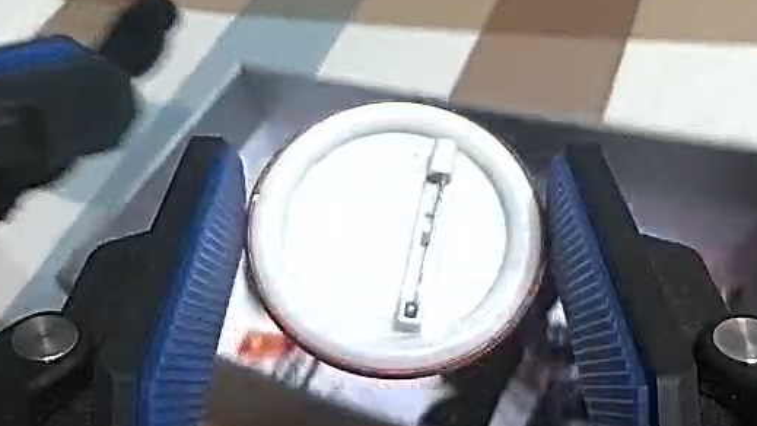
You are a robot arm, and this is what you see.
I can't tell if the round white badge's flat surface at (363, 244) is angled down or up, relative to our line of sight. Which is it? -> Up
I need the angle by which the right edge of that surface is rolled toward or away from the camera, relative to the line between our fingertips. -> 0 degrees
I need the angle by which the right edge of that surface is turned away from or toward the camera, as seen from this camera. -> Toward by 2 degrees
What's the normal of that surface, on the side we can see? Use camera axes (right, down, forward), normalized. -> x=-0.02, y=-0.44, z=-0.90
